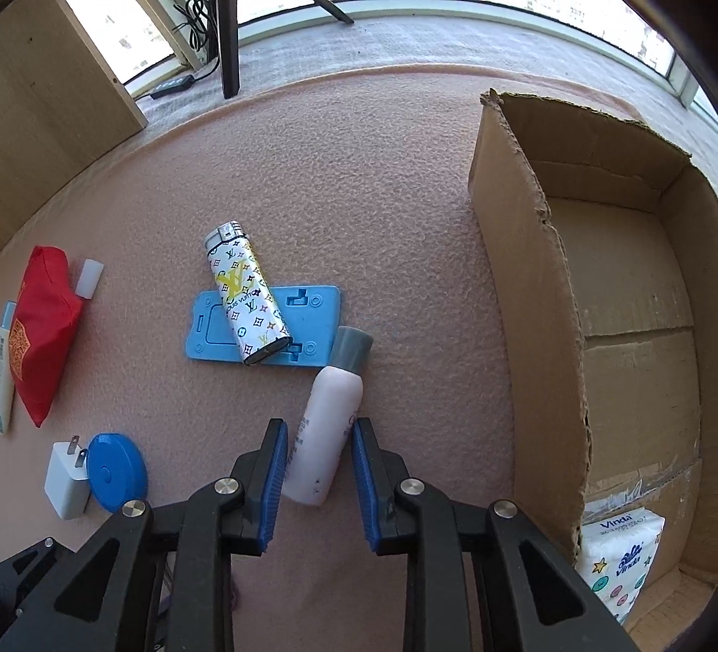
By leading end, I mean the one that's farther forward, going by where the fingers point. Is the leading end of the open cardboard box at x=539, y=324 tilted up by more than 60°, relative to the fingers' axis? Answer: Yes
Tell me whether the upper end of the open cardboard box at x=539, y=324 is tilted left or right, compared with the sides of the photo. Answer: Left
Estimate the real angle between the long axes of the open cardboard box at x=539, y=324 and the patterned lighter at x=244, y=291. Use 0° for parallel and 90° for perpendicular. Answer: 27°
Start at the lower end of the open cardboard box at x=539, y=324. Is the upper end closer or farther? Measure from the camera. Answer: Farther
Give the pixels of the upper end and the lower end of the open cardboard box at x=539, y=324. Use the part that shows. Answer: x=463, y=100 and x=530, y=561
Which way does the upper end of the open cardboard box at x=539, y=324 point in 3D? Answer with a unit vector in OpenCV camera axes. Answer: [-0.08, -0.98, 0.18]
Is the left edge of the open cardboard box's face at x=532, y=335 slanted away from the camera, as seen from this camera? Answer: Yes
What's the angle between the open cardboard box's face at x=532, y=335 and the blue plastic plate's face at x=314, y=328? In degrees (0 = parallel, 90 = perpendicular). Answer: 84°
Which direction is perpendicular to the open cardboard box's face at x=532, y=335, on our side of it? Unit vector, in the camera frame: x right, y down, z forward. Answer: [-0.98, 0.11, 0.16]
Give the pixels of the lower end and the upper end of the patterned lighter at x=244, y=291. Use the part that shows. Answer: x=269, y=357 and x=221, y=225
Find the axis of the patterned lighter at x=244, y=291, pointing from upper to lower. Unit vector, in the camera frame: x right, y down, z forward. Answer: [0.45, 0.79, -0.41]
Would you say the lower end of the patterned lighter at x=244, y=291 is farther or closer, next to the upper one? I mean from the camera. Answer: Closer
